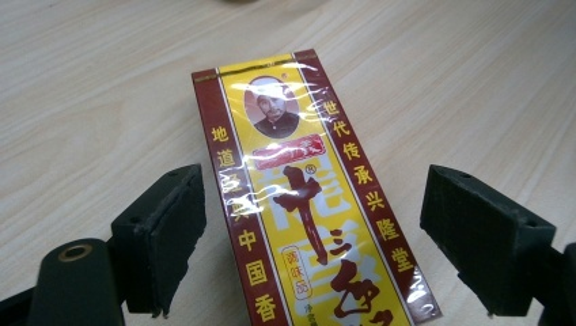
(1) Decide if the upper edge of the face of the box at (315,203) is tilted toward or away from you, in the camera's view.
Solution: away
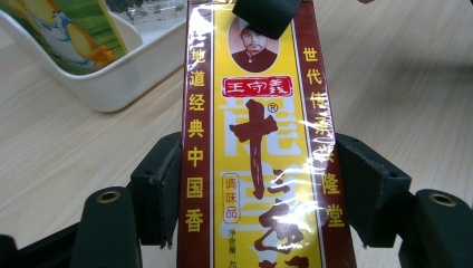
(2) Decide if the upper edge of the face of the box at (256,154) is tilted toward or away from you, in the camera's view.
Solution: away
